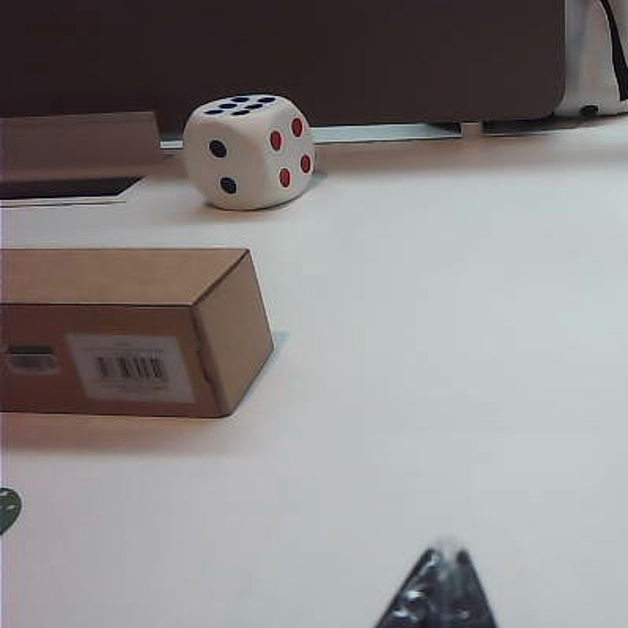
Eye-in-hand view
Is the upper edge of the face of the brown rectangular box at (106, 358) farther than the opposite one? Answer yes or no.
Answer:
no
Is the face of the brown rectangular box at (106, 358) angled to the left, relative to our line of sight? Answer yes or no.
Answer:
yes
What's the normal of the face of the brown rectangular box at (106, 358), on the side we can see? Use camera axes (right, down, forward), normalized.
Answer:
[-0.36, 0.47, -0.81]
